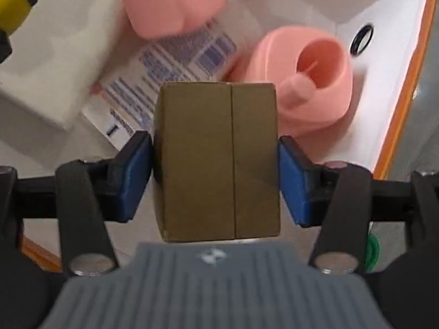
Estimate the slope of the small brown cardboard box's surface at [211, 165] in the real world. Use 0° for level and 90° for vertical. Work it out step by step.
Normal (right, down, forward): [0.10, 0.03, -0.99]
Up: [0.27, -0.02, -0.96]
Result: 10 degrees
